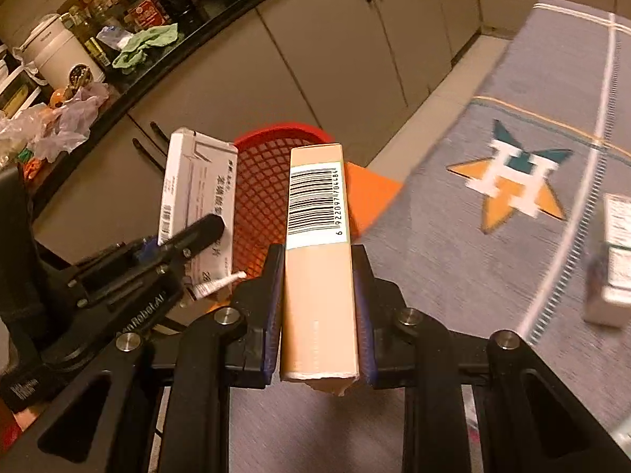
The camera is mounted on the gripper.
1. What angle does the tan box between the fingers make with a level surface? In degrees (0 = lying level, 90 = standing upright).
1 degree.
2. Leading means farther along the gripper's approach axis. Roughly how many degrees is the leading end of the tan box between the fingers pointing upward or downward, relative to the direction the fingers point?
Up by 34 degrees.
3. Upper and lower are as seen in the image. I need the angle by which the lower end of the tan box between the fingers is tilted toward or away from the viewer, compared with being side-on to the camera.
Toward by 28 degrees.
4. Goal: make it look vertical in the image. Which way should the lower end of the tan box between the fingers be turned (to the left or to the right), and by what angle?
Turn it right by 1 degree.
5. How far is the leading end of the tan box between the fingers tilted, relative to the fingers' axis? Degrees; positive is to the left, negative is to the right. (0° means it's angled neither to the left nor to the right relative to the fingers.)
-1
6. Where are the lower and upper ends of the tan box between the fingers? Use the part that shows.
(316, 391) and (319, 144)
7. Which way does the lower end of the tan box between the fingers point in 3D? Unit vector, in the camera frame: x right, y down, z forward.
(-0.01, 0.87, -0.49)
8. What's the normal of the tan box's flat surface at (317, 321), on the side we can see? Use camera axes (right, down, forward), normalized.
(-0.10, -0.44, -0.89)
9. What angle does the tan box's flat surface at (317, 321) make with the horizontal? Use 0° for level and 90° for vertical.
16 degrees.
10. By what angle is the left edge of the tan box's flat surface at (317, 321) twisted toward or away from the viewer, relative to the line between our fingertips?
Away by 6 degrees.
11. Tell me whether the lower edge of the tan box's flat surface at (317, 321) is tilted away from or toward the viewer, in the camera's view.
Toward.
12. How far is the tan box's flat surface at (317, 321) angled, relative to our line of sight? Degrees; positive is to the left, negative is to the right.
5
